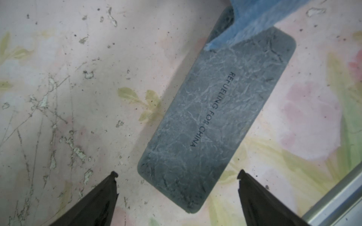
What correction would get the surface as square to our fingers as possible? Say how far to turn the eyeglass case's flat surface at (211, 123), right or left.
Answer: Turn it right by 8 degrees
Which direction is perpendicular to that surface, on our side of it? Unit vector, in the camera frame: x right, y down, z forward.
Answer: x=-0.11, y=0.02, z=-0.99
